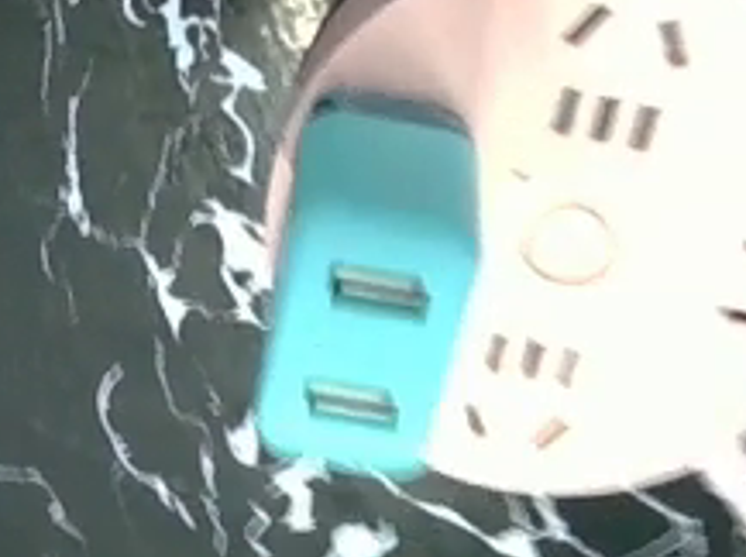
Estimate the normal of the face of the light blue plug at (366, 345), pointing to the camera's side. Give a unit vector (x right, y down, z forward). (-0.04, 0.46, -0.88)
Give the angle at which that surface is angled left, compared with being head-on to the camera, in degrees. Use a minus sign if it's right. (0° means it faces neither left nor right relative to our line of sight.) 3
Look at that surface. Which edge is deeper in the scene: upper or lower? lower
